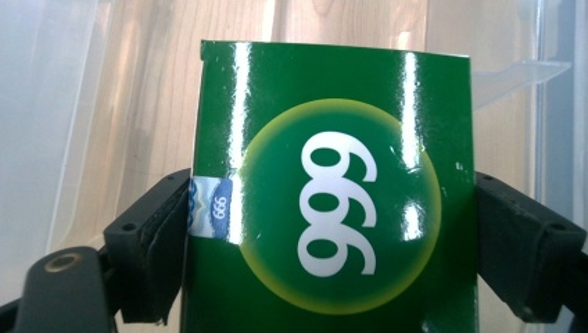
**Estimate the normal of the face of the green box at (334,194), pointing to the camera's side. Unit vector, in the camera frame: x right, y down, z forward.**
x=0.01, y=-0.11, z=-0.99

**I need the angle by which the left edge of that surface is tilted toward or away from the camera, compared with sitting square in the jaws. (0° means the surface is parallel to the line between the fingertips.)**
0°.

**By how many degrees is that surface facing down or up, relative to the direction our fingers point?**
24° up.

